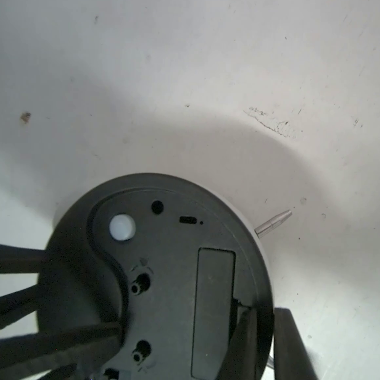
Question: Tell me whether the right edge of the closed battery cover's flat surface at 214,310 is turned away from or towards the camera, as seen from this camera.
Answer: Towards the camera

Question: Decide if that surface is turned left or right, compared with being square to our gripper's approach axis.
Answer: Left

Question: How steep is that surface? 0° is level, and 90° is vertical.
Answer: 0 deg

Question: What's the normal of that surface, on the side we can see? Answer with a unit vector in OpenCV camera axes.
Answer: x=-0.38, y=-0.05, z=-0.92

